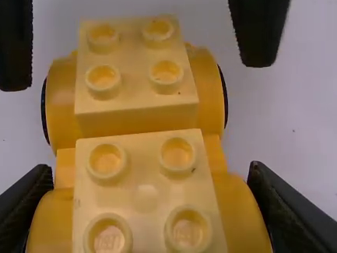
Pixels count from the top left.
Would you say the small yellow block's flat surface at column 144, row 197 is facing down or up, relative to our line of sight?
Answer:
up
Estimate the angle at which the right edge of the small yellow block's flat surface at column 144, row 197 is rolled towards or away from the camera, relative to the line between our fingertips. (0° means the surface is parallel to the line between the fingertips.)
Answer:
1 degree towards
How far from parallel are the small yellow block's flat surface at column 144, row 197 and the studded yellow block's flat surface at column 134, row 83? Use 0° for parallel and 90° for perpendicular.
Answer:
3 degrees
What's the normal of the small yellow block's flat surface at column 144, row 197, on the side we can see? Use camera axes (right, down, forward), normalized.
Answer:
x=0.02, y=-0.45, z=-0.89
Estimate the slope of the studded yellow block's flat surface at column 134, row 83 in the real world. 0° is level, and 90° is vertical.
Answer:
3 degrees
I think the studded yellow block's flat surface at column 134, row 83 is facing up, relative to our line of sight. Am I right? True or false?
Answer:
true
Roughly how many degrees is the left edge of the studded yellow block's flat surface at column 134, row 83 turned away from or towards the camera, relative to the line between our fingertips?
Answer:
2 degrees away
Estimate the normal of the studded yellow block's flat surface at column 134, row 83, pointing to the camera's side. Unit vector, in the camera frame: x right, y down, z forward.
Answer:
x=0.01, y=-0.40, z=-0.91
